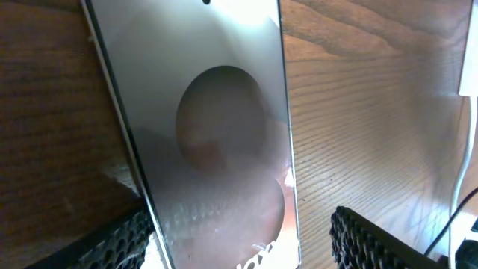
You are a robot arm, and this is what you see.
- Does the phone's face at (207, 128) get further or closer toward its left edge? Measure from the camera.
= Closer.
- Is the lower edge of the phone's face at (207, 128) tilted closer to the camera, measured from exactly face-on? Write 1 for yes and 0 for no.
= 0
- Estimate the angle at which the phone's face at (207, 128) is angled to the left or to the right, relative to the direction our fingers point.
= 38° right.
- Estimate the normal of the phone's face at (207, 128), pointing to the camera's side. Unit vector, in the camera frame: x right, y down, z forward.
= [0.60, 0.15, -0.79]
